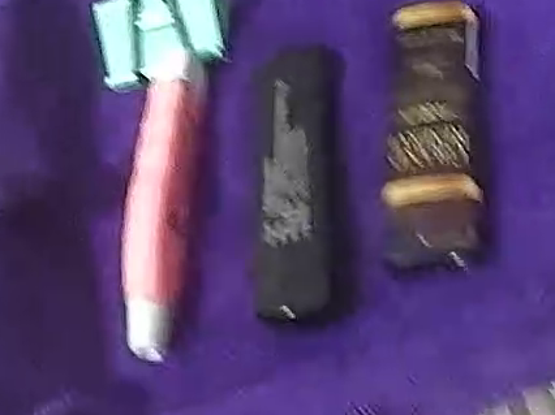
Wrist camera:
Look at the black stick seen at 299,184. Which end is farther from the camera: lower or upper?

upper

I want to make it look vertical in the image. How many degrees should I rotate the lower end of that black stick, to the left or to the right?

0°

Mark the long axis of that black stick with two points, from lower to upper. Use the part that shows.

303,323 and 303,46

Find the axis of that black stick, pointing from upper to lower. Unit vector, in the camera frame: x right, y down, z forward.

(-0.01, 0.85, -0.53)

